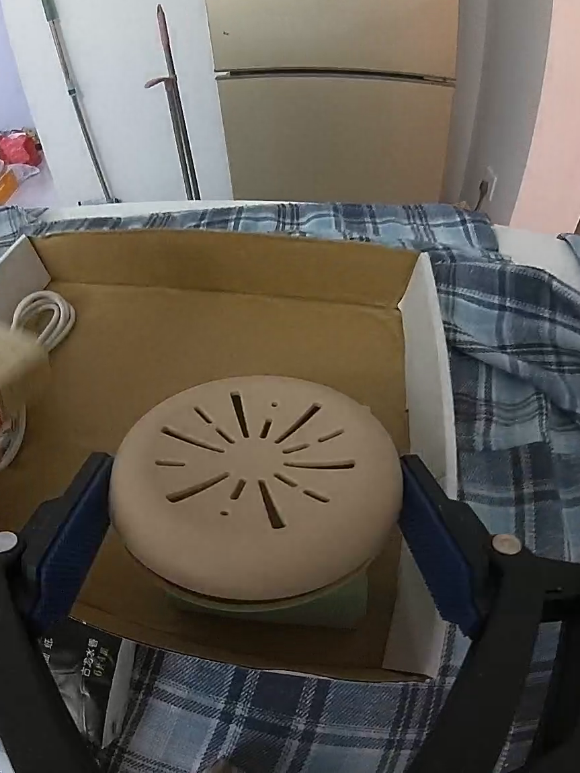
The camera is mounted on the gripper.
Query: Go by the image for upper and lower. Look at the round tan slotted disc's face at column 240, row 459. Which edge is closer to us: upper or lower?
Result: The lower edge.
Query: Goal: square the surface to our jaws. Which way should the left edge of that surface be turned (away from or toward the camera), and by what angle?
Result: Turn it 2° toward the camera.
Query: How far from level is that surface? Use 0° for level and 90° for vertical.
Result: 18°.
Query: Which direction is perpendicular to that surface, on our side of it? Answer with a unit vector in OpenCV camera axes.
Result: [0.02, -0.80, -0.60]
